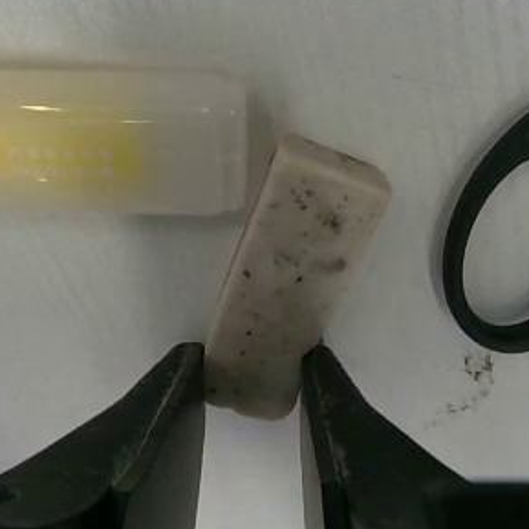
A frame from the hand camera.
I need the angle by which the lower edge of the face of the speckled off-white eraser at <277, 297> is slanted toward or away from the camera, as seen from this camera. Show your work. Normal (right, down, forward): (-0.09, 0.46, -0.88)
Result: Away by 30°
